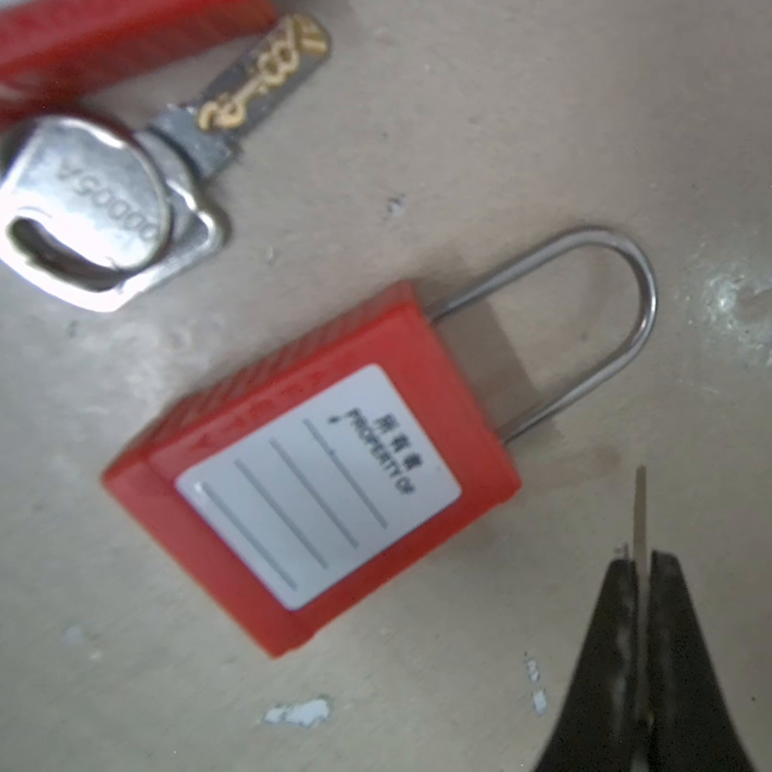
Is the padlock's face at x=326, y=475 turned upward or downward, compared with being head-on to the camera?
down
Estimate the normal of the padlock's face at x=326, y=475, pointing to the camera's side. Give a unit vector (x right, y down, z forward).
x=-0.01, y=0.34, z=-0.94
